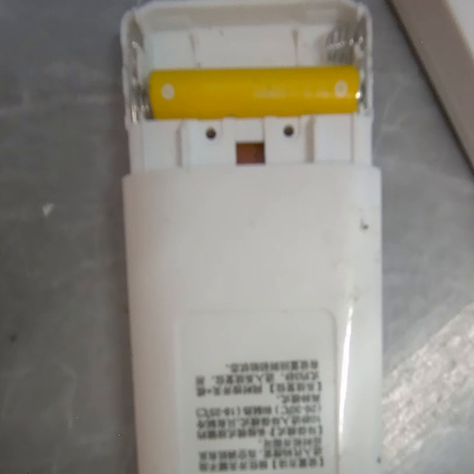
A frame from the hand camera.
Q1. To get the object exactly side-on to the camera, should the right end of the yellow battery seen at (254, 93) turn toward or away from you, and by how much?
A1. turn it away from me by 1°

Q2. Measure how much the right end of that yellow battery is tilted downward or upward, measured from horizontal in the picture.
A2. upward by 2°

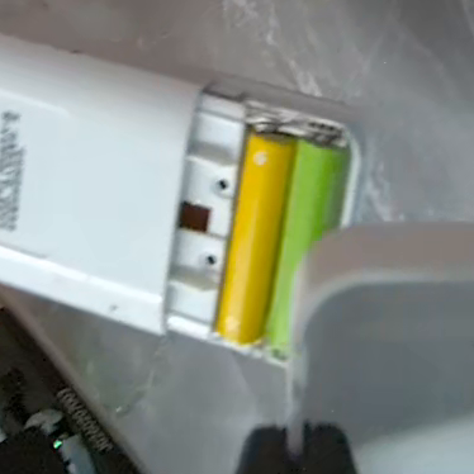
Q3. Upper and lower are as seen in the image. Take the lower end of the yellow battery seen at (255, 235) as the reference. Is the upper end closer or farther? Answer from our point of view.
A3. closer

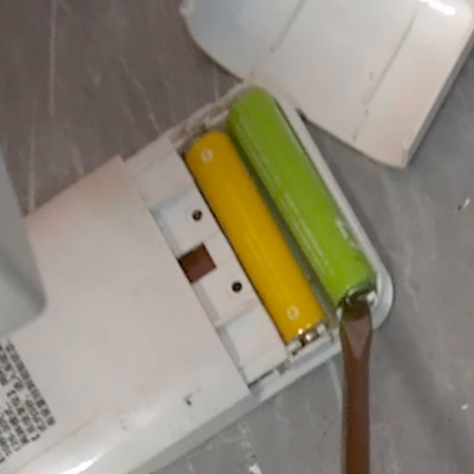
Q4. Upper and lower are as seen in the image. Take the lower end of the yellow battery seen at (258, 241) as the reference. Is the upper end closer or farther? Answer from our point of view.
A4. farther

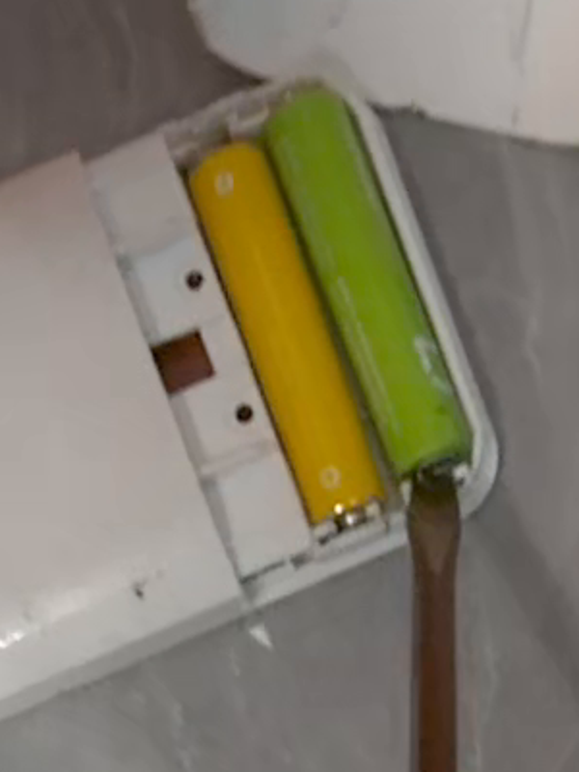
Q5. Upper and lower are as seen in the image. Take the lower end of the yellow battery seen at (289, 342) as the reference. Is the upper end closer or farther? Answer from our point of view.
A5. farther

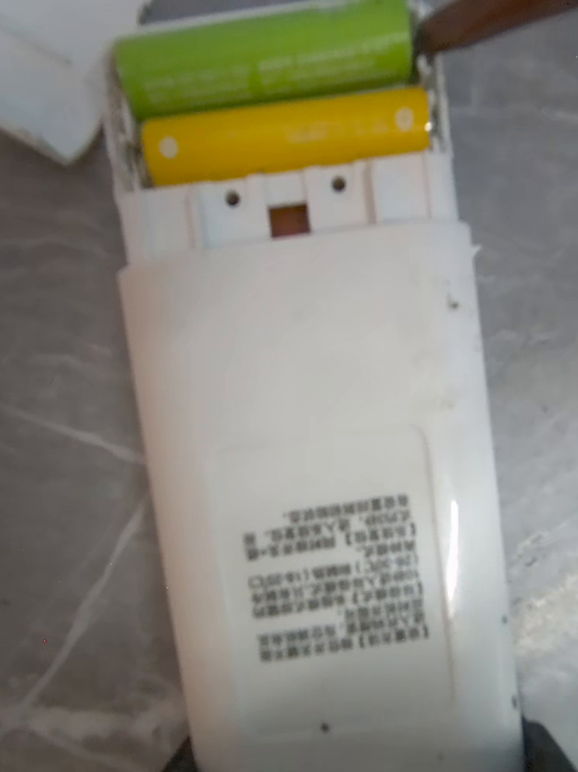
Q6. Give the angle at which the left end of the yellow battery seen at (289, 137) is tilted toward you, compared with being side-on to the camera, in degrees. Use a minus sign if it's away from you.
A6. -3

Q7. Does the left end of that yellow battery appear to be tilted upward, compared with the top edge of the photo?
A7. no

